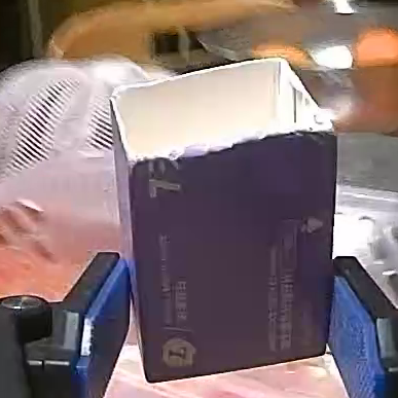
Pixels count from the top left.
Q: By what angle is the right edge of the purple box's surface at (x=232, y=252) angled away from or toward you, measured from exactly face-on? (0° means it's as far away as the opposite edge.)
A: 7 deg away
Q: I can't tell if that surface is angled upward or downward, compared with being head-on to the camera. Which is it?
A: down
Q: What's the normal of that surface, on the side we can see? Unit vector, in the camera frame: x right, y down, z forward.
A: (0.06, 0.39, -0.92)
